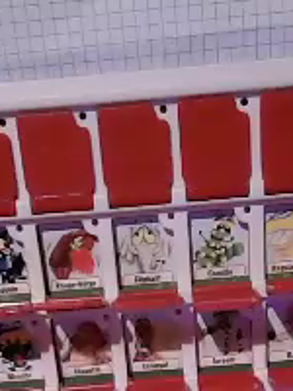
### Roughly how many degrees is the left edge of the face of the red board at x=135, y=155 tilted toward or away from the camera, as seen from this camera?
Away by 3°.

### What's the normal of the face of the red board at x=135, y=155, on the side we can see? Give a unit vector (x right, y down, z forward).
x=-0.04, y=0.04, z=-1.00

